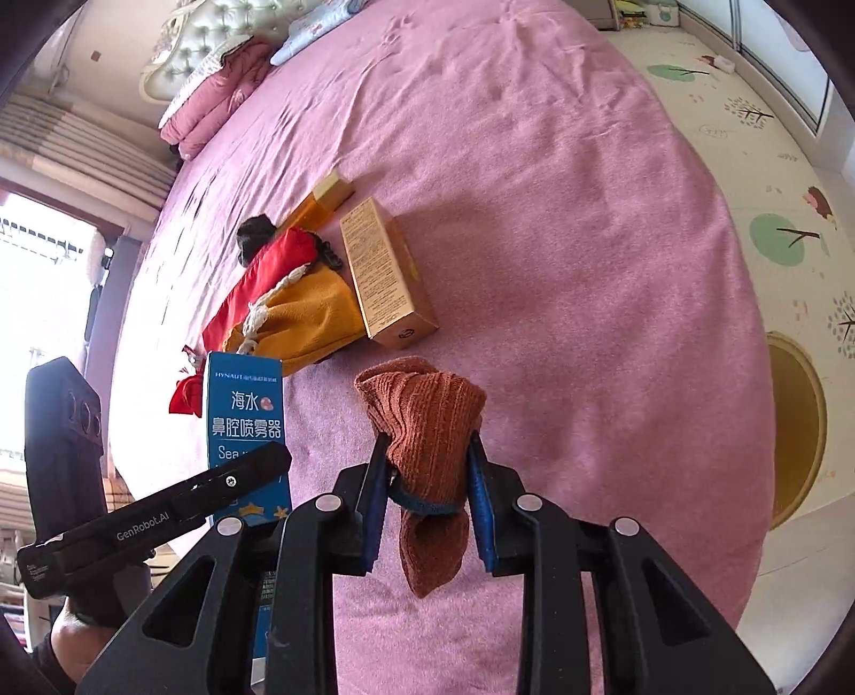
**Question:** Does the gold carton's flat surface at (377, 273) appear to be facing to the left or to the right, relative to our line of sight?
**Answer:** left

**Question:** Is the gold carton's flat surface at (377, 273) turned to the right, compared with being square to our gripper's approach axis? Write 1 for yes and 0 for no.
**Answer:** 0

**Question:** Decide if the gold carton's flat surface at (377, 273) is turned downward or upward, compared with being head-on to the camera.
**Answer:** up

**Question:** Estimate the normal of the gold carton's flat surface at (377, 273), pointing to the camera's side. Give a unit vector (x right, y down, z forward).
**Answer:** (-0.47, -0.25, -0.84)

